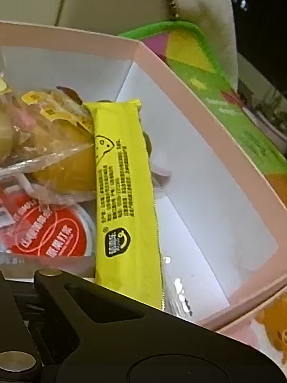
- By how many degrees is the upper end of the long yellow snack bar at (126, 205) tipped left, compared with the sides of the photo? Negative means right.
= 4
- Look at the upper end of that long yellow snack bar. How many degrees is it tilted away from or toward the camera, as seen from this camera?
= away from the camera by 31 deg
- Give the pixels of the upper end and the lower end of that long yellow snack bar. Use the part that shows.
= (112, 98) and (129, 312)
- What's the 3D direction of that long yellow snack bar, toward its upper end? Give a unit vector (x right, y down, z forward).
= [-0.12, -0.85, 0.51]
